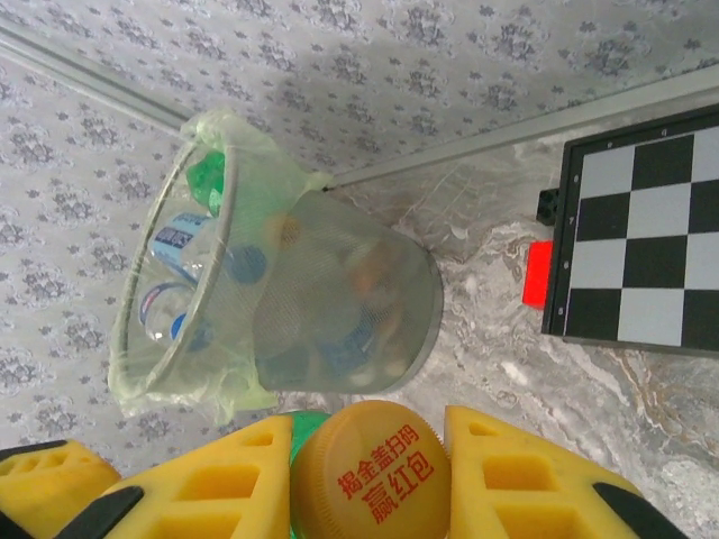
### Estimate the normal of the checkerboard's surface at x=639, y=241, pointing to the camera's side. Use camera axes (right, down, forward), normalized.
[-0.76, -0.28, -0.59]

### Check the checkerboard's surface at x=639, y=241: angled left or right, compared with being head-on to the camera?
Left.

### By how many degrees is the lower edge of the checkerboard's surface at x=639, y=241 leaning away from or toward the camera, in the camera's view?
20° toward the camera.

